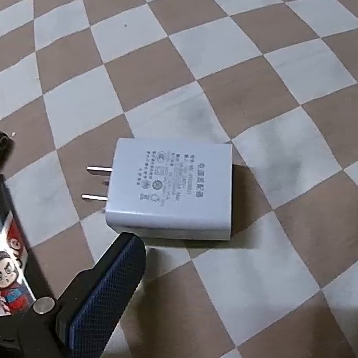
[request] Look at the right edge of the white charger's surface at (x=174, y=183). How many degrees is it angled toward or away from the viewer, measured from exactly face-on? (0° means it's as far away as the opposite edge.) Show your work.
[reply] Normal (right, down, forward): [-0.10, -0.40, -0.91]
Result: toward by 7 degrees
